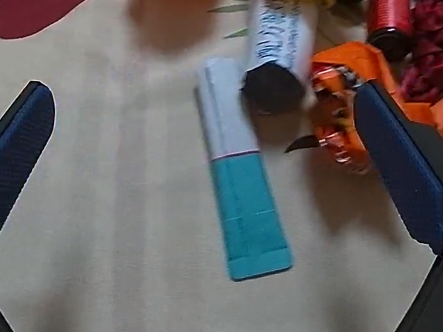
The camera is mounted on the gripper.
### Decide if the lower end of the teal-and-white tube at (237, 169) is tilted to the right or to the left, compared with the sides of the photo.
Right

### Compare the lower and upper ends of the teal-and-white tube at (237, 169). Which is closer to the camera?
Lower

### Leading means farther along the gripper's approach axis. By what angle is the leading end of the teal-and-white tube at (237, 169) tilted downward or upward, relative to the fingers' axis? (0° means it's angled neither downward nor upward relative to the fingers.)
36° up

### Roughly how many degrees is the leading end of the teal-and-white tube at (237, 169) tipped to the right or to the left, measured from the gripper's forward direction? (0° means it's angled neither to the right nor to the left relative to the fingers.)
15° left

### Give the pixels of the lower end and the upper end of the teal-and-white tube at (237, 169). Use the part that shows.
(266, 276) and (209, 60)

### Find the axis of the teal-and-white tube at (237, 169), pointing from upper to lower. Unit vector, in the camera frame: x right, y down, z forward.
[0.23, 0.95, -0.19]

